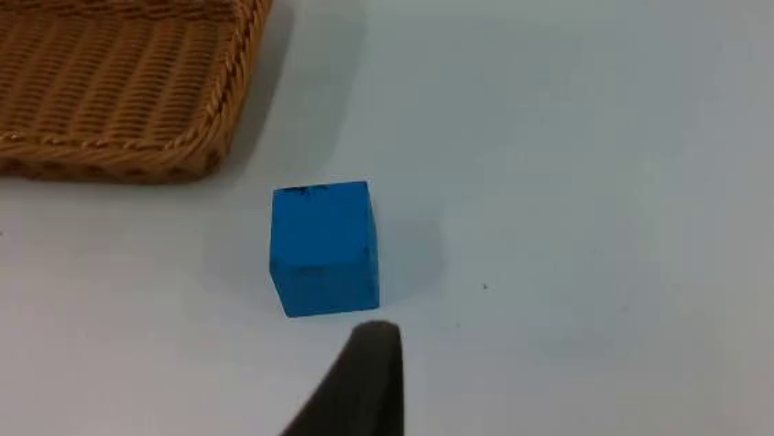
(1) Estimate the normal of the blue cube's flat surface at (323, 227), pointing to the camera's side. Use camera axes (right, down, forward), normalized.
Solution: (-0.11, -0.62, -0.78)
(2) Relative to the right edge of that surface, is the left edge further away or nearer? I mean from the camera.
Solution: Further away.
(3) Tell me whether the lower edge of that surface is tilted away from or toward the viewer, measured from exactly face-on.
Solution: Toward the viewer.
